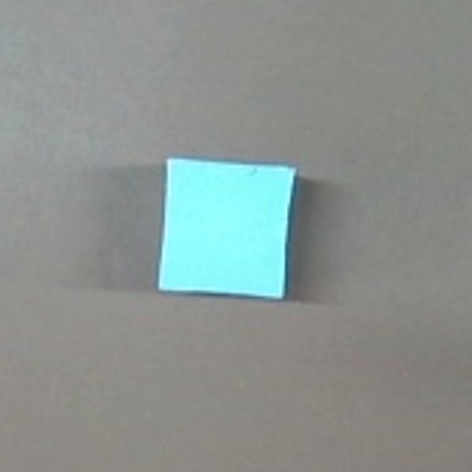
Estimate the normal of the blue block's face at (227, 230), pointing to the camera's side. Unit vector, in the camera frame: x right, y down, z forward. [0.02, 0.04, -1.00]
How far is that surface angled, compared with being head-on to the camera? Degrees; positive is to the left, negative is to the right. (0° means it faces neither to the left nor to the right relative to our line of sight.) -1
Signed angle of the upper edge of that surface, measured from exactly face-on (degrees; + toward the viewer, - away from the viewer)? 2
